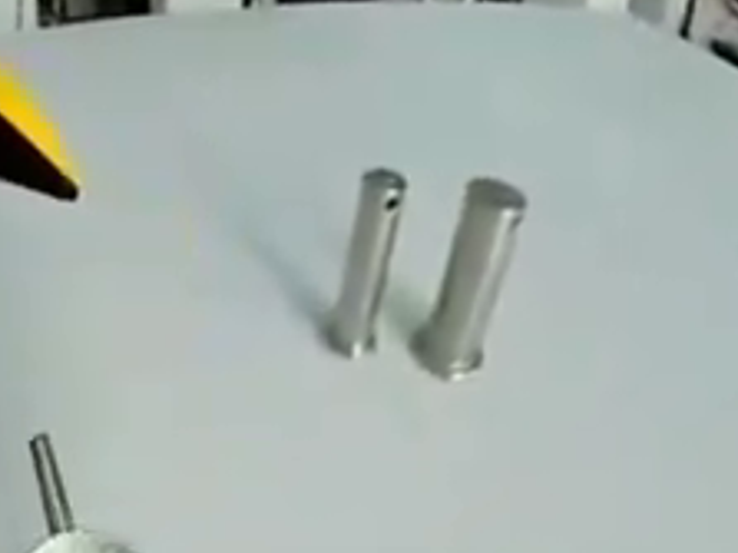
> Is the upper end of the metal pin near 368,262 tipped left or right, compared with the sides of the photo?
right
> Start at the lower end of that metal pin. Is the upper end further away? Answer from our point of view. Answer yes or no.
no
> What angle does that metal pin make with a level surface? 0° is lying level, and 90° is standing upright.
89°
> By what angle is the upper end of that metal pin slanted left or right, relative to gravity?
0°
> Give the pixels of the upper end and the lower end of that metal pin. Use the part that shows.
386,169 and 346,355
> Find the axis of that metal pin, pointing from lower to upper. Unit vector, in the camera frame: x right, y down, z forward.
[0.19, -0.80, -0.56]
